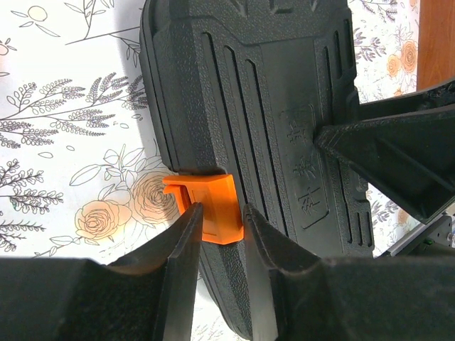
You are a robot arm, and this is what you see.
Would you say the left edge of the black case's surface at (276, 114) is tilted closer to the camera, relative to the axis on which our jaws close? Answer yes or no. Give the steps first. Normal (right, down, forward): (0.51, 0.11, -0.85)
Line between the fingertips: (1.00, 0.00, 0.00)
Result: yes
